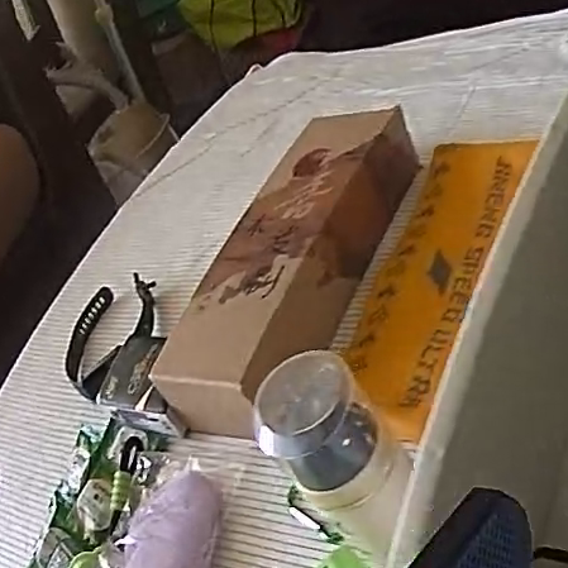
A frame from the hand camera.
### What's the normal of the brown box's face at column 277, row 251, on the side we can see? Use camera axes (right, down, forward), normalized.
[-0.45, -0.69, -0.56]

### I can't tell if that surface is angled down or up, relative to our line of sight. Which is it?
up

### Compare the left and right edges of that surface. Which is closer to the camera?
right

